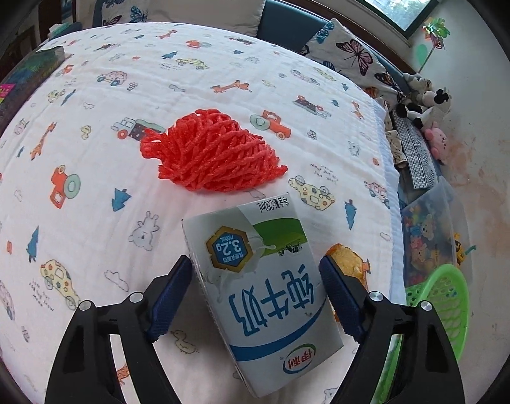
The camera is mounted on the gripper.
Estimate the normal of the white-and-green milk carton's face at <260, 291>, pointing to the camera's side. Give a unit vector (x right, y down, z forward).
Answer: (0.30, -0.36, -0.88)
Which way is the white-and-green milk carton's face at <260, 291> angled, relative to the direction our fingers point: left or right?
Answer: Right.
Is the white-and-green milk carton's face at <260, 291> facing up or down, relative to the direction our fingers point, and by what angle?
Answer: 36° up.
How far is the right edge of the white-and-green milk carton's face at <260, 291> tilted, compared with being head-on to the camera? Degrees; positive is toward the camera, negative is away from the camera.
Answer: -19
